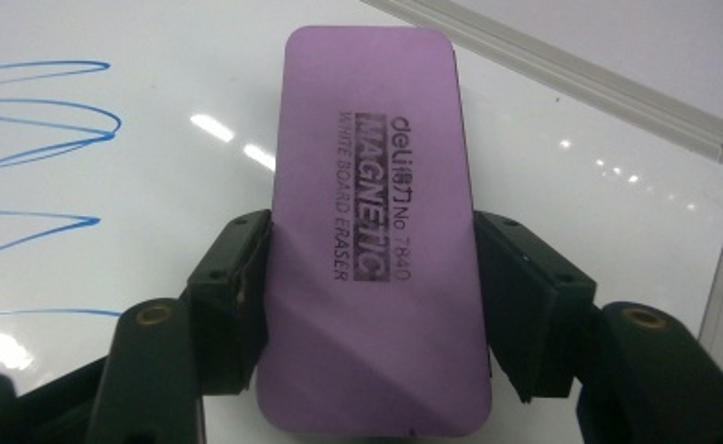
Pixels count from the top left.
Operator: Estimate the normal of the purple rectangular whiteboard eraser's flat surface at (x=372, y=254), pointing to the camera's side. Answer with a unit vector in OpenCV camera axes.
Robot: x=0.05, y=-0.30, z=-0.95
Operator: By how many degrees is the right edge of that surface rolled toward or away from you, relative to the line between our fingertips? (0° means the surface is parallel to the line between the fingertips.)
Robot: toward by 2 degrees
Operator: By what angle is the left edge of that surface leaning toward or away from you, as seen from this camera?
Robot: toward by 5 degrees
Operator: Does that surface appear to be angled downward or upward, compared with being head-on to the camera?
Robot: up
